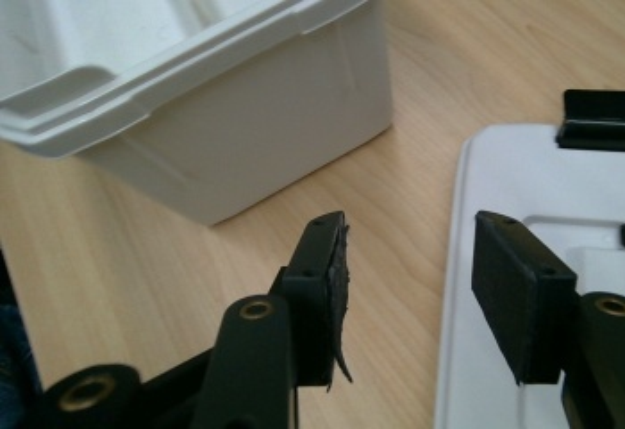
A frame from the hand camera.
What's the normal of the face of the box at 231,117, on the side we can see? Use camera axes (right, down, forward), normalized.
[0.41, 0.82, -0.40]
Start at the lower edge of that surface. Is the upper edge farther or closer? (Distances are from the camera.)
closer
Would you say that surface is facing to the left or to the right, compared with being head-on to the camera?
right
